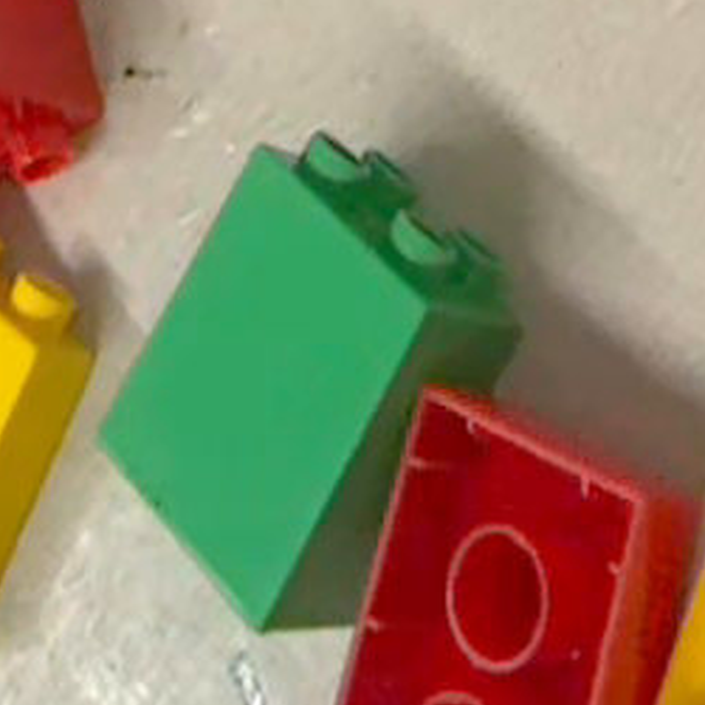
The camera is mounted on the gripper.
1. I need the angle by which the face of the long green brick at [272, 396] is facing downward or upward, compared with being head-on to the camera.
Up by 4 deg.
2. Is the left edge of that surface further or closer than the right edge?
Further.
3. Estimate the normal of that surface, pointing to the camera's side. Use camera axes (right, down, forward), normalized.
x=-0.45, y=-0.06, z=-0.89
